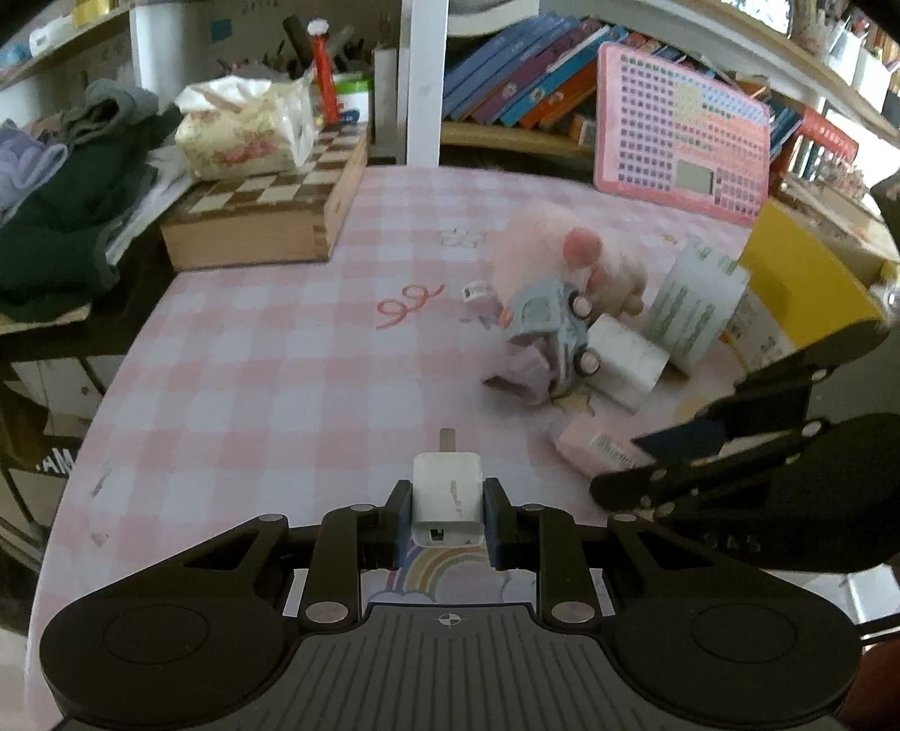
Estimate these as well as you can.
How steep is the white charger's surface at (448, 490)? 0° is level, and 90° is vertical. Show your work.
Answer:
Normal (right, down, forward): x=-0.04, y=-0.70, z=-0.71
Up: x=0.07, y=-0.69, z=-0.72
Result: 7°.
